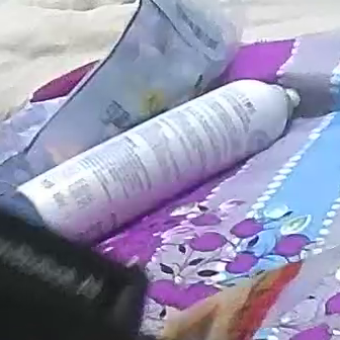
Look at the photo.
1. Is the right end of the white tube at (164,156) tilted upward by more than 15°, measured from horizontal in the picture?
Yes.
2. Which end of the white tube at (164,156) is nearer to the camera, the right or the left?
The left end.
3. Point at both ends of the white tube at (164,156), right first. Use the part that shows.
(296,92) and (37,227)
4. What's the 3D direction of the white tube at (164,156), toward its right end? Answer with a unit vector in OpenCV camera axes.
x=0.78, y=-0.42, z=0.46
